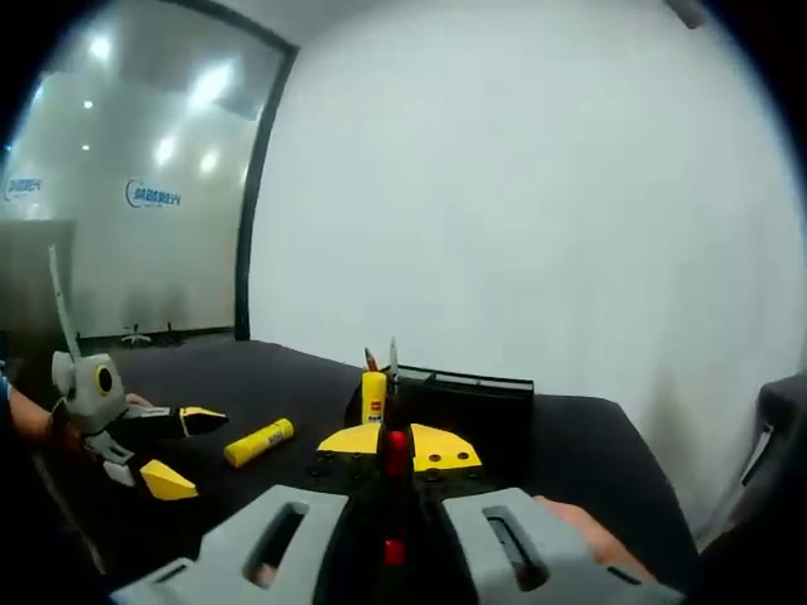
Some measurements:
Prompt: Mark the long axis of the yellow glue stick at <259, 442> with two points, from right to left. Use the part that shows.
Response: <291, 424> and <226, 459>

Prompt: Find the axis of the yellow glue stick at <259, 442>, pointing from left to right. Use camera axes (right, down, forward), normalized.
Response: (0.35, -0.05, 0.93)

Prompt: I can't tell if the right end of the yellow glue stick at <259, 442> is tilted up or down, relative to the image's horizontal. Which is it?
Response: up

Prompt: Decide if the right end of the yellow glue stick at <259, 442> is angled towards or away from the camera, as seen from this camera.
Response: away from the camera

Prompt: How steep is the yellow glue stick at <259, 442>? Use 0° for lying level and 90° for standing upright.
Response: 0 degrees

